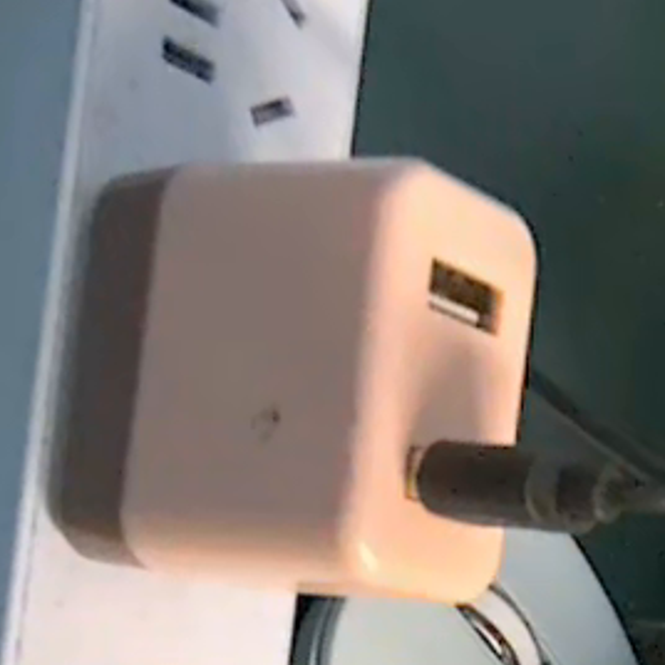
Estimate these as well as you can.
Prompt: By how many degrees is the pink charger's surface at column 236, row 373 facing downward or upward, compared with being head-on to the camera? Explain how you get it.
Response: Normal (right, down, forward): [-0.60, -0.21, -0.78]
Result: Upward by 14°

